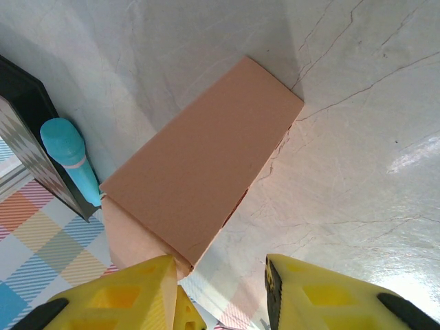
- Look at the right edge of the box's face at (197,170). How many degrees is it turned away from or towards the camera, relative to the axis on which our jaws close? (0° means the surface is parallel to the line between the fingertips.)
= away by 15 degrees
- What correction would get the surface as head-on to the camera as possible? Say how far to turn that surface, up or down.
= turn it down by 26 degrees
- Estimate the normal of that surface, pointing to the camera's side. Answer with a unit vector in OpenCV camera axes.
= x=0.25, y=-0.45, z=-0.86
